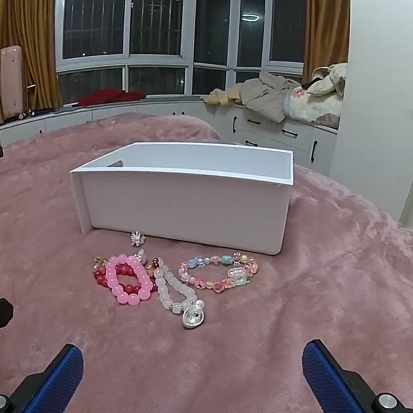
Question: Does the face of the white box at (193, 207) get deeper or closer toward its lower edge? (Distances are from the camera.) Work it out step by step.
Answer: Normal (right, down, forward): x=-0.28, y=0.47, z=-0.84
Result: Deeper.

